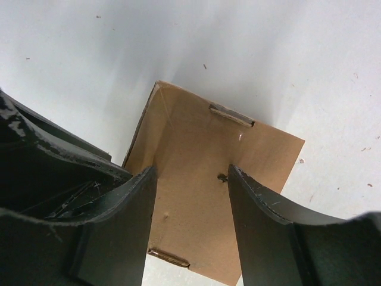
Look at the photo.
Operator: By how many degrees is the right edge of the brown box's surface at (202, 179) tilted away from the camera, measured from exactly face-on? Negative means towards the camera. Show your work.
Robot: Normal (right, down, forward): [-0.05, 0.09, -1.00]
Result: 0
